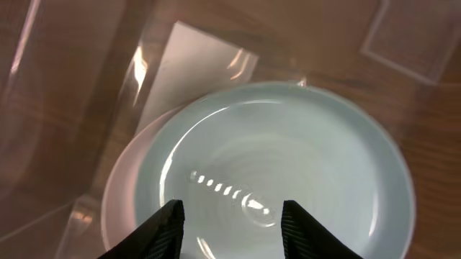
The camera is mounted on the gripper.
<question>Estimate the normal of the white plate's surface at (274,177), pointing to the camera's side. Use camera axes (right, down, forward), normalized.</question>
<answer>x=0.05, y=0.16, z=-0.99</answer>
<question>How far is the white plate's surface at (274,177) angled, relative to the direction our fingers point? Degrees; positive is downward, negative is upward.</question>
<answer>-16</answer>
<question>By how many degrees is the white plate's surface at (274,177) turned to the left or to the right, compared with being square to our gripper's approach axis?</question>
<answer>to the right by 3 degrees</answer>
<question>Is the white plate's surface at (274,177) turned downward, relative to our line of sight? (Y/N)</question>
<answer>Y</answer>
